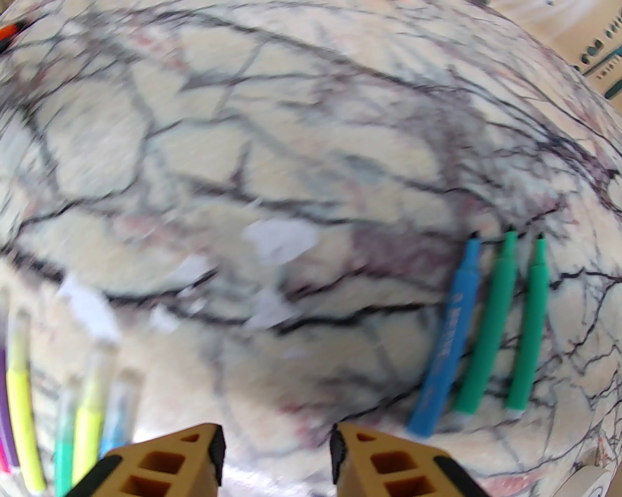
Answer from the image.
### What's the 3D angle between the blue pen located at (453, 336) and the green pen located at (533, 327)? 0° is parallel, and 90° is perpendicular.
4°

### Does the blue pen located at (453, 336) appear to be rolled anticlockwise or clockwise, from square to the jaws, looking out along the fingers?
clockwise

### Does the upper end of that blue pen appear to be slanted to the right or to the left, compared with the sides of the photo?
right

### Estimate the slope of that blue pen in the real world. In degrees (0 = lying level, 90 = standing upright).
0°

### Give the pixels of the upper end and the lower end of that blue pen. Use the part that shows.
(475, 232) and (417, 435)

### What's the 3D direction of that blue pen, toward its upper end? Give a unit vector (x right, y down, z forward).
(0.32, -0.92, 0.24)

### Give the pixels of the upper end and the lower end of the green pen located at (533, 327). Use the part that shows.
(539, 233) and (512, 418)

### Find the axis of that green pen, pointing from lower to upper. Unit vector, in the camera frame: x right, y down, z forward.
(0.26, -0.93, 0.27)

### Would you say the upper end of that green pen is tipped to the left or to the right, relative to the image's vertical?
right

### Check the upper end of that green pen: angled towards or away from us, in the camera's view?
away

